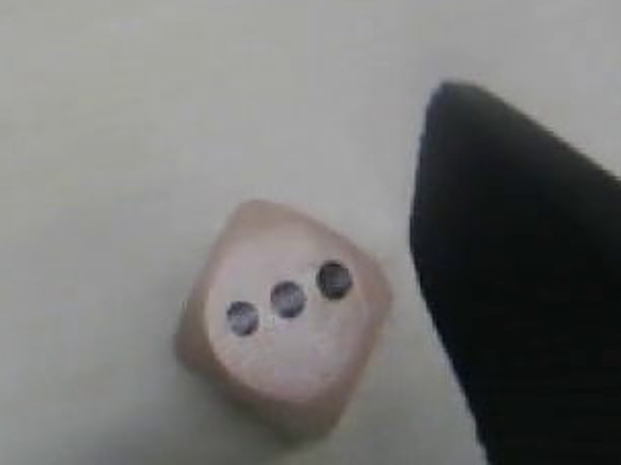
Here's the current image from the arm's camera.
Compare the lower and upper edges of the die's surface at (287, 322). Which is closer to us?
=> Lower.
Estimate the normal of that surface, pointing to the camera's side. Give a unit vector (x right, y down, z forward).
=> (0.03, -0.26, -0.96)
